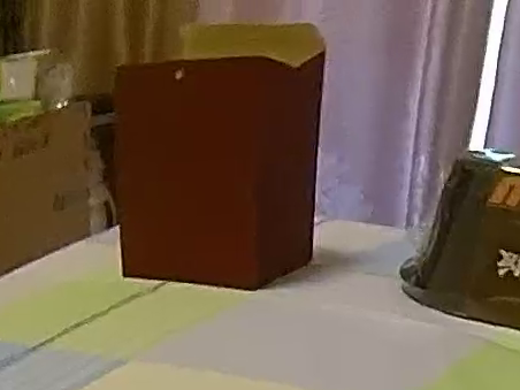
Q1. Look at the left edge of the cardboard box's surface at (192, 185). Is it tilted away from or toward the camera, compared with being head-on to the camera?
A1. away

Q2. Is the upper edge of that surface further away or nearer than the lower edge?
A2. nearer

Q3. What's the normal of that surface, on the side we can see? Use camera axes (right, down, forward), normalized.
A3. [-0.48, 0.22, -0.85]

